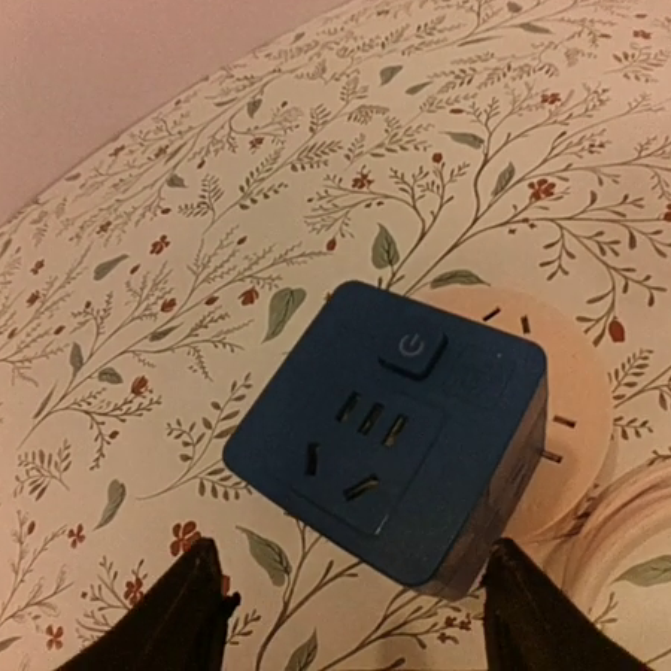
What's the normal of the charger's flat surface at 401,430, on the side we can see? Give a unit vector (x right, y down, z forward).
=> (-0.33, -0.51, -0.79)
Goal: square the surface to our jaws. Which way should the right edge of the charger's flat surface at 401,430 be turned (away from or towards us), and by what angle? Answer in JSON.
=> {"turn": "away", "degrees": 17}
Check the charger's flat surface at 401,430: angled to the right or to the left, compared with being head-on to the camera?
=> left
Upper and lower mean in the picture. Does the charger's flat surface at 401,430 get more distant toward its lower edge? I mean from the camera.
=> no
